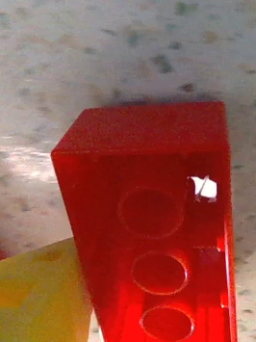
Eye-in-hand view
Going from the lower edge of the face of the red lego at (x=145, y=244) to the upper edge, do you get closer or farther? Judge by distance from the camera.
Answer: Closer.
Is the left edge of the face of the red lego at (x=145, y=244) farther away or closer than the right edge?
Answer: Farther away.
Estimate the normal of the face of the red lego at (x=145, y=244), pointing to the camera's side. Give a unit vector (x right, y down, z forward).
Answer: (-0.17, 0.52, -0.84)
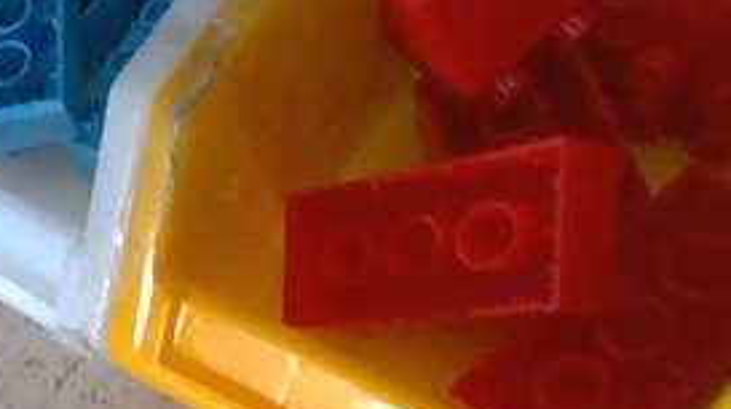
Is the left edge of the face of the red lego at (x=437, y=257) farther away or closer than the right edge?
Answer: Farther away.
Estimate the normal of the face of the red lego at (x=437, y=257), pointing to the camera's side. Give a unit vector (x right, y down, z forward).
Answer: (-0.57, -0.17, -0.80)
